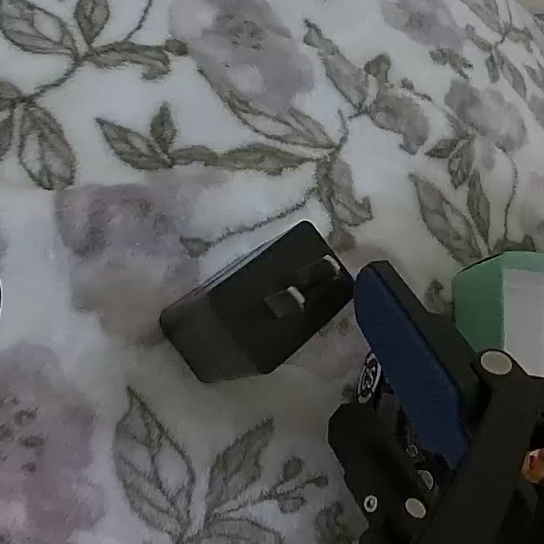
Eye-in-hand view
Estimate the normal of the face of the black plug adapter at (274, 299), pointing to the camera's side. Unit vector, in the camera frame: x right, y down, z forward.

x=0.38, y=-0.18, z=-0.91

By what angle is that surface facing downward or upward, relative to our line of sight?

up by 8°

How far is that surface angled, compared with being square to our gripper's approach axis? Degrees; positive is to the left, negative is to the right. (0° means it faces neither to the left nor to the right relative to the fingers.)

-14

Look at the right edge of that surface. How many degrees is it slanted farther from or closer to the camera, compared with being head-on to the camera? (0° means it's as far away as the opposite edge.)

farther by 23°

